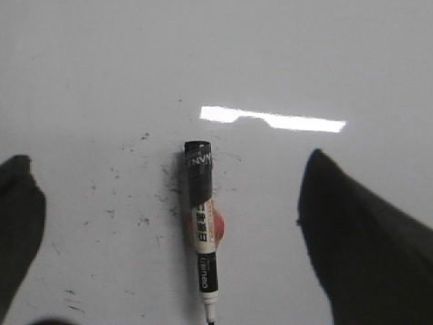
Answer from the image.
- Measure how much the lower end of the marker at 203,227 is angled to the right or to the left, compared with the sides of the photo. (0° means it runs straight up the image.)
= 4° to the right
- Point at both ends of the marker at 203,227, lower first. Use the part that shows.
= 211,324 and 197,141
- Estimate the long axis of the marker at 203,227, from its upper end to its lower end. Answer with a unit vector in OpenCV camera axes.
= x=0.07, y=1.00, z=0.02
